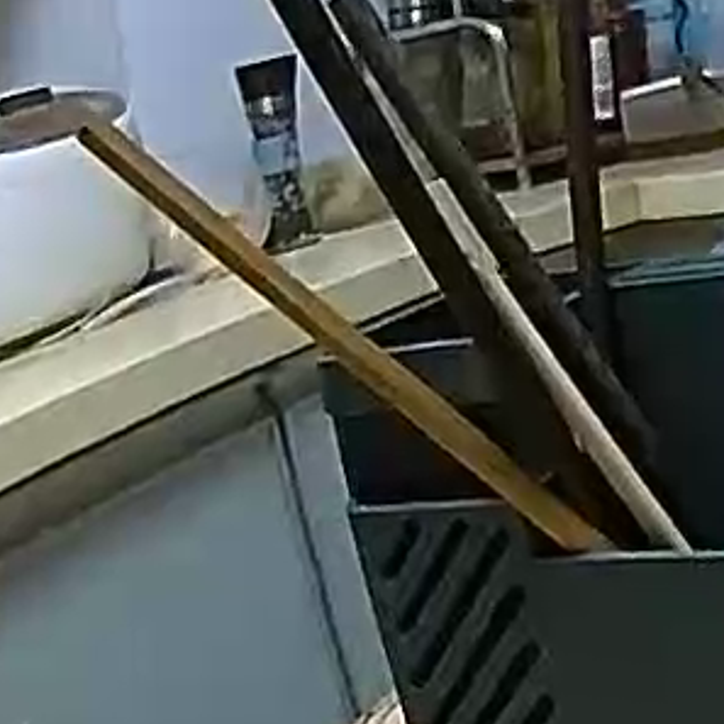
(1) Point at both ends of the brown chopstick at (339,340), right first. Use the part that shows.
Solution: (604,558) and (84,121)
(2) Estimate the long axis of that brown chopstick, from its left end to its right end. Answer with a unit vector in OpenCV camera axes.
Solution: x=0.78, y=0.63, z=-0.02
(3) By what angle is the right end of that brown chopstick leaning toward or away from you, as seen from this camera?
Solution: 2° toward
